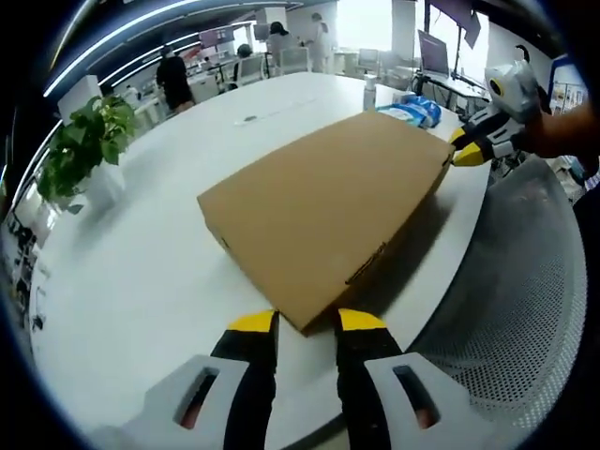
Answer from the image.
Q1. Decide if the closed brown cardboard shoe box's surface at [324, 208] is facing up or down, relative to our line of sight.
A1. up

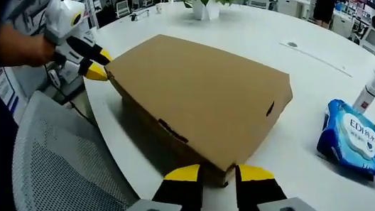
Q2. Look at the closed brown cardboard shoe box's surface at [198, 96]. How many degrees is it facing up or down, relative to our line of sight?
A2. 46° up

